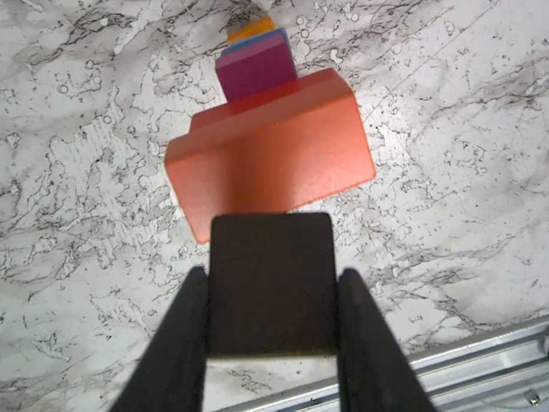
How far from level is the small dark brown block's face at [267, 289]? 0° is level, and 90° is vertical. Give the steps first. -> Normal (right, down, forward): (0.02, -0.20, -0.98)
Up: (0.11, 0.58, -0.81)
Result: 47 deg
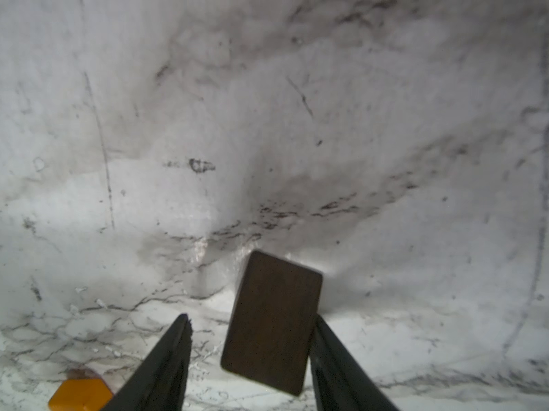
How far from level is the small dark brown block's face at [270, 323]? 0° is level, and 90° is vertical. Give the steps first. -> Normal (right, down, forward): (0.12, -0.11, -0.99)
Up: (-0.04, 0.44, -0.90)
Result: 34 deg
